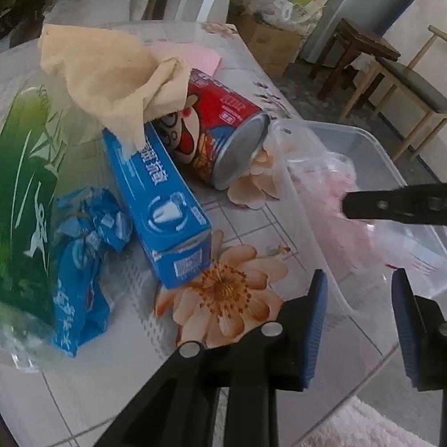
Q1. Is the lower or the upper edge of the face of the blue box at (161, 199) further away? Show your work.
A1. Normal (right, down, forward): x=0.09, y=-0.52, z=-0.85
Result: The upper edge.

